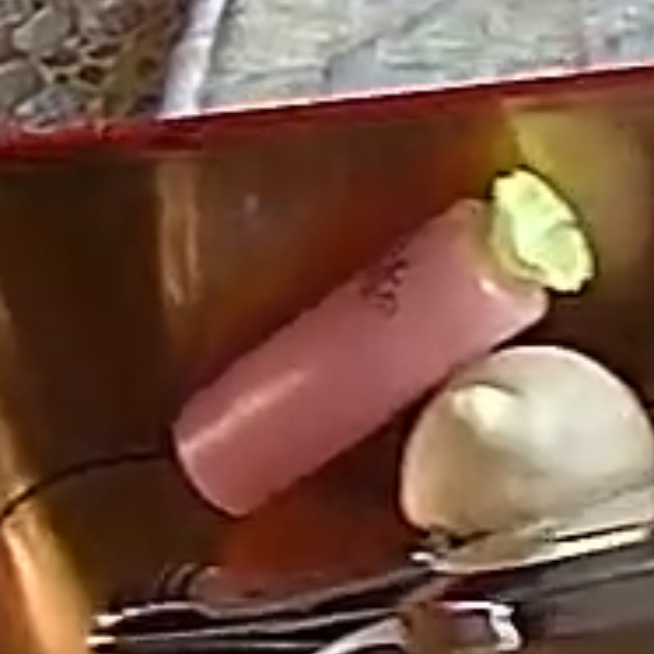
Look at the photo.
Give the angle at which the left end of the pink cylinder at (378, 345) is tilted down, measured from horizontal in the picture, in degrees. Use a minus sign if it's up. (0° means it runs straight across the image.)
34
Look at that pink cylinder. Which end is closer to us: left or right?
the right end
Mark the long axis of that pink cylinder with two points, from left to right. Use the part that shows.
(187, 478) and (572, 215)
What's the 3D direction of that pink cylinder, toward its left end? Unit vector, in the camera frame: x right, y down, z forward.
(-0.73, 0.48, 0.48)
